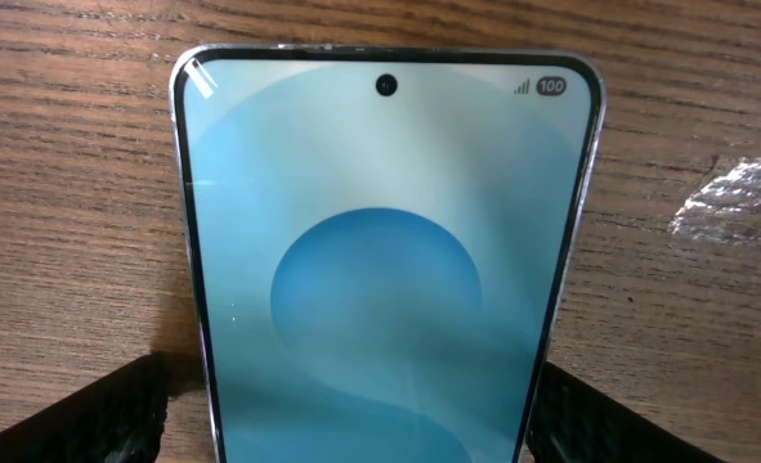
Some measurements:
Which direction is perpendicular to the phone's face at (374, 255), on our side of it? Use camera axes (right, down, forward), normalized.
[0.08, 0.34, -0.94]
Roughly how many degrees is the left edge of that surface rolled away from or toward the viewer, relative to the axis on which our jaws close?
Toward the viewer by 1°
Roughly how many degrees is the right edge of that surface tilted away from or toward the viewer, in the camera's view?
Away from the viewer by 4°
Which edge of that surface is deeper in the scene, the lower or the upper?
The lower edge
